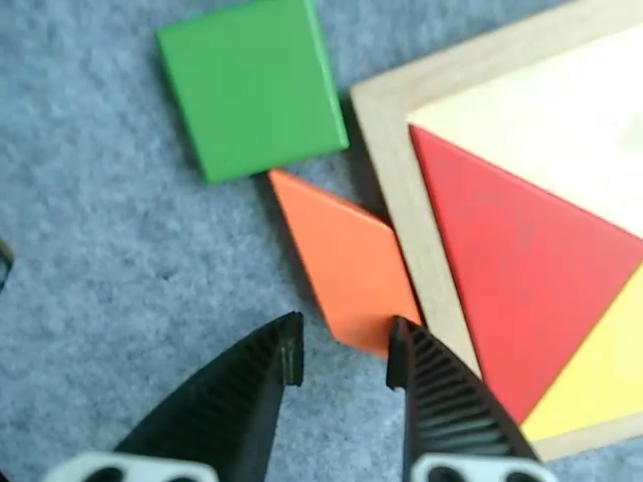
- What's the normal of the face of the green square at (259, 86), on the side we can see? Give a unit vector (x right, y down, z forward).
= [-0.03, 0.35, -0.94]
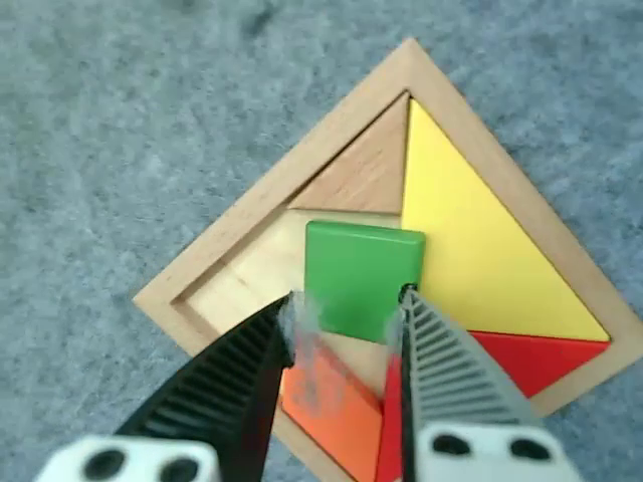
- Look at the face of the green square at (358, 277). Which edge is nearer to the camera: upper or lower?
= upper
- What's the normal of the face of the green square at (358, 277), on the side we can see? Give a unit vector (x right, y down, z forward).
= [-0.27, 0.27, -0.93]
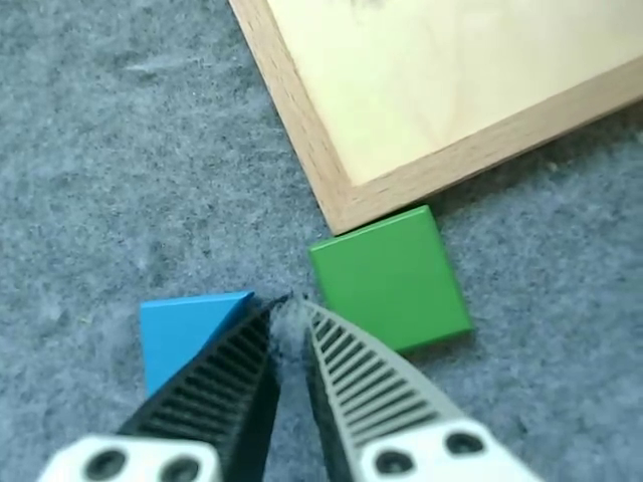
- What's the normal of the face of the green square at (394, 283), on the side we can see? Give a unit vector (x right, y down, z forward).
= [-0.17, -0.06, -0.98]
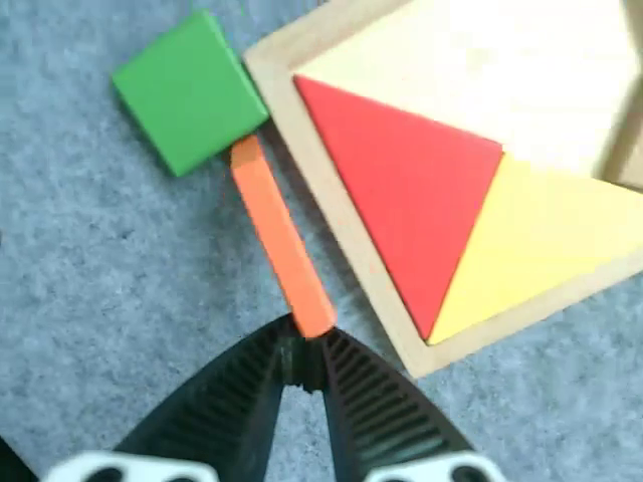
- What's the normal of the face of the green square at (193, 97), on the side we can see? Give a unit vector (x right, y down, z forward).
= [0.01, 0.23, -0.97]
